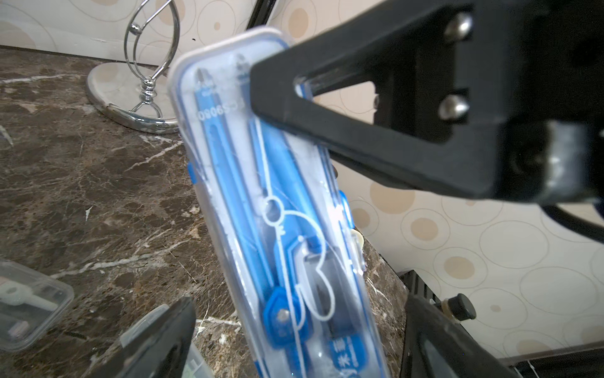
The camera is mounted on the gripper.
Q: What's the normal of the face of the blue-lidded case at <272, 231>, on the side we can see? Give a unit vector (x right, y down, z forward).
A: (0.13, 0.01, -0.99)
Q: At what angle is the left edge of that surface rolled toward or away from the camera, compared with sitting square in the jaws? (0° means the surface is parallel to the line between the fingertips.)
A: 7° toward the camera
